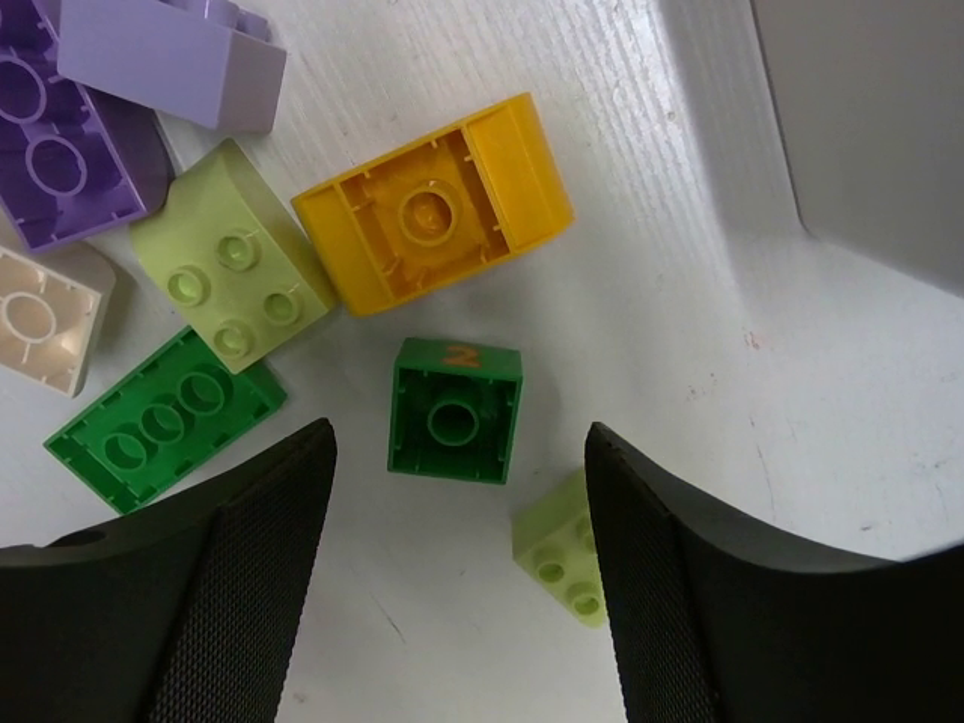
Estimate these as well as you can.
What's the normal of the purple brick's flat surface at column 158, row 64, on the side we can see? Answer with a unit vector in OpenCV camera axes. (0.09, 0.29, -0.95)
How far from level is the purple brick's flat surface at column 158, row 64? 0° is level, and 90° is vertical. 8°
